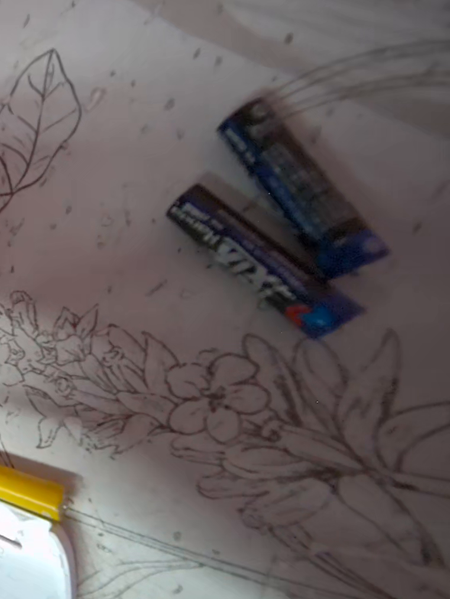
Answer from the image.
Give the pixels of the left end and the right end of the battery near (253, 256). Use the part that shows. (181, 194) and (338, 327)
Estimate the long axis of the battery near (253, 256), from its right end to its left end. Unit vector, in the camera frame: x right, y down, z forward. [-0.65, -0.76, 0.02]
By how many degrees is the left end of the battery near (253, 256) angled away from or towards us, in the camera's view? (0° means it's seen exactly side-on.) away from us by 3°
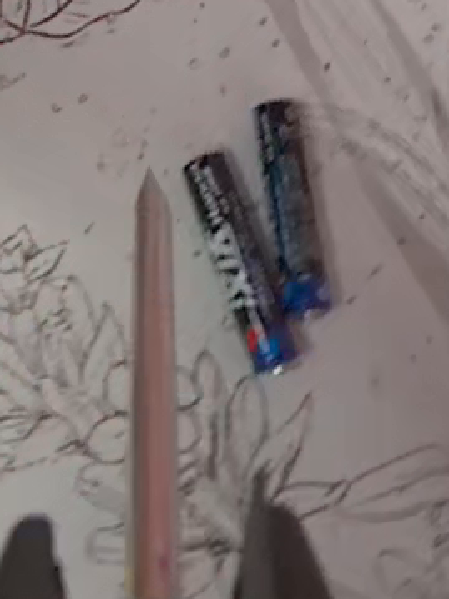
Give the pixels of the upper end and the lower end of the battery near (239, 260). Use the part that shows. (203, 154) and (277, 371)
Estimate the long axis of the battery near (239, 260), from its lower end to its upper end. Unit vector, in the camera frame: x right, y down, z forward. [-0.33, -0.93, 0.13]
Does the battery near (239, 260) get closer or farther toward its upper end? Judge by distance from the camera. farther
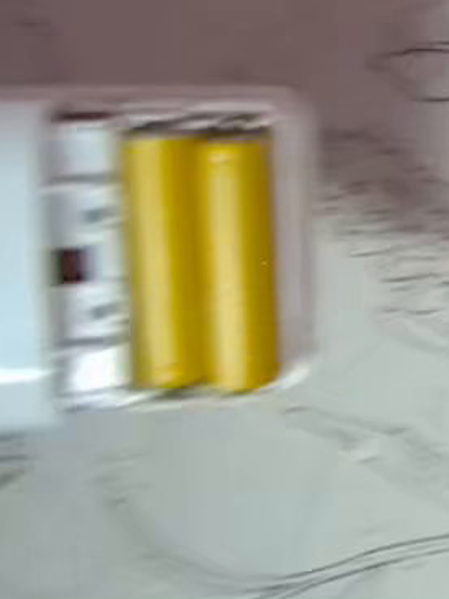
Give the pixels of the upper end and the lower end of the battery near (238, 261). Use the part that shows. (232, 131) and (245, 392)
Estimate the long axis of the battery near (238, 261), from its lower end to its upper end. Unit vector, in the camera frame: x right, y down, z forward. [-0.09, -0.95, -0.30]
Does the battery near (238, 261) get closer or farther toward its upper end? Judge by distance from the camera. closer
